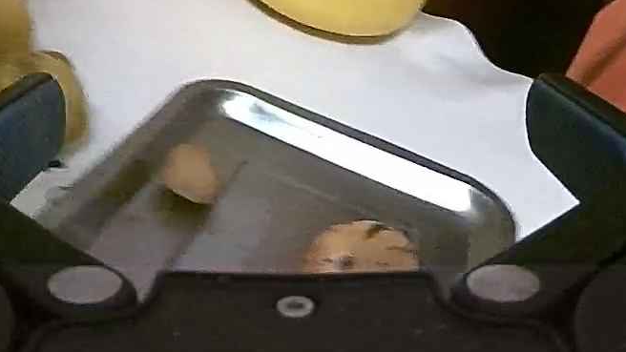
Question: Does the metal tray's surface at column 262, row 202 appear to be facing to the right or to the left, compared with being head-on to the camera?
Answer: Right

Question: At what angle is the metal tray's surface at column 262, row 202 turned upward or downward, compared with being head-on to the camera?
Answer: 50 degrees up

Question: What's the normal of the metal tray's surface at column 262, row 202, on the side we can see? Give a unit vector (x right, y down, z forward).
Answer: (0.33, -0.75, -0.57)

